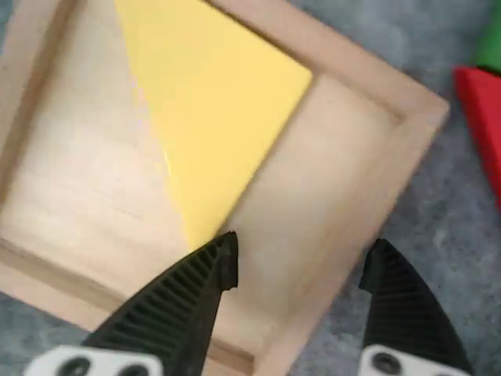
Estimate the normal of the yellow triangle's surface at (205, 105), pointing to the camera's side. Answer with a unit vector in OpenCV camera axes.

x=-0.03, y=0.24, z=-0.97

